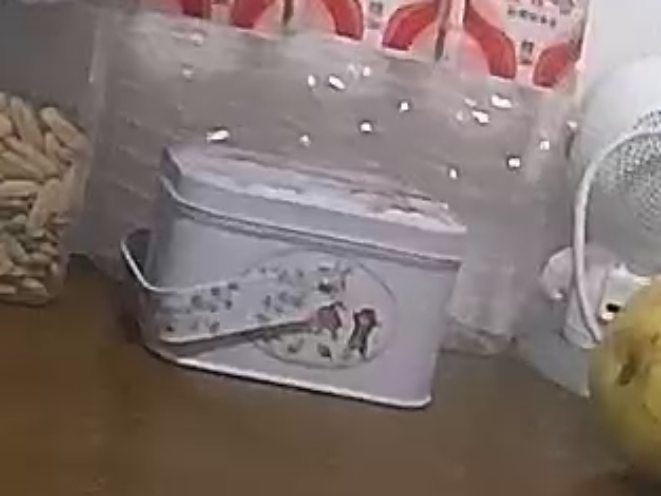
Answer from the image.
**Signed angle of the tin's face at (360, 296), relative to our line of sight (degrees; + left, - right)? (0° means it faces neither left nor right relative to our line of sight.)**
-16

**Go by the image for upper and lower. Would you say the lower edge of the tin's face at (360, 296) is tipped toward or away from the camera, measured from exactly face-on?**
Away from the camera

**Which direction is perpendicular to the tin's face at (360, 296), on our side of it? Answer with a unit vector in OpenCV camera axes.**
x=0.25, y=0.20, z=-0.95

